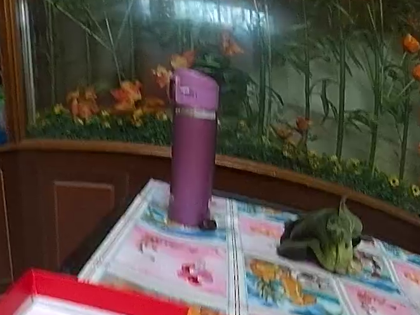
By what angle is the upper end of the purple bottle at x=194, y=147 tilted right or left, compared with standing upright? 4° left
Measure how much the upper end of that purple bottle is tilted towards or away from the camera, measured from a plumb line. 2° towards
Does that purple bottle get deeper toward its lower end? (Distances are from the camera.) yes
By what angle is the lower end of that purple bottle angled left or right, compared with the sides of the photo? 2° left
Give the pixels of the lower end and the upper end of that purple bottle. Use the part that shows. x=189, y=226 and x=194, y=69
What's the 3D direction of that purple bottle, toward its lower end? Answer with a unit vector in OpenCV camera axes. x=-0.11, y=0.98, z=0.16
